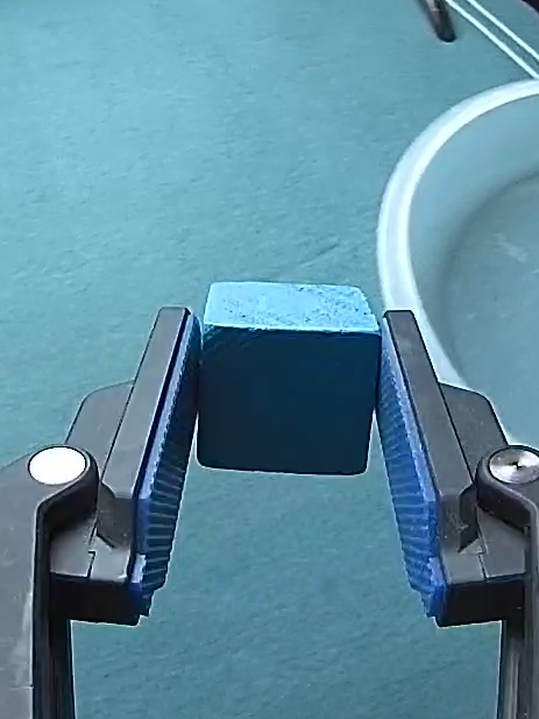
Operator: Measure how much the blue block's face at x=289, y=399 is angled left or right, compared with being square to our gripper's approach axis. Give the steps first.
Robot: Normal (right, down, forward): x=0.00, y=0.48, z=-0.88
Fingers: x=0.00, y=-0.54, z=0.84
Result: 0°
